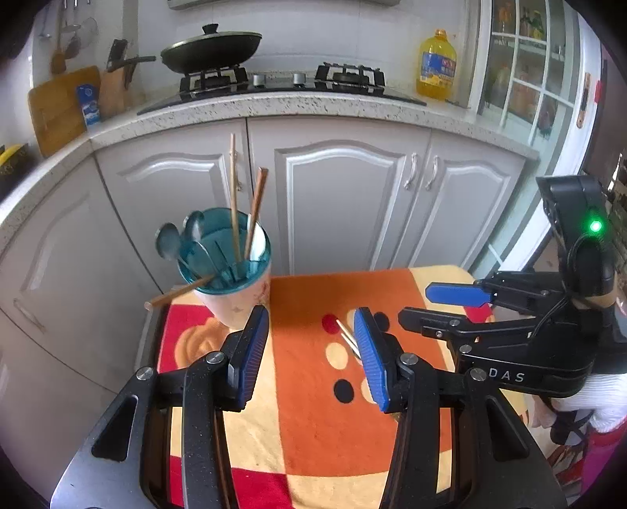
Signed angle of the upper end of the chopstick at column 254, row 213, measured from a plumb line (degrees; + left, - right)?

-18

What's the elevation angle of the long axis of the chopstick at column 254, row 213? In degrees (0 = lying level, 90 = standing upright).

69°

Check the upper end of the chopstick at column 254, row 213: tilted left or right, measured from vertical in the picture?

Right

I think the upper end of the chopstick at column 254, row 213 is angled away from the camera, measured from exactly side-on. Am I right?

No

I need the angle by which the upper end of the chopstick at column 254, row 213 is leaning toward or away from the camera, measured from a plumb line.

Away by 11°

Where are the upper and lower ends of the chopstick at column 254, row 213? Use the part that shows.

column 264, row 168 and column 245, row 259

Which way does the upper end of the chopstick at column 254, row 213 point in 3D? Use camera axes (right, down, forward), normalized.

x=0.29, y=-0.83, z=-0.48

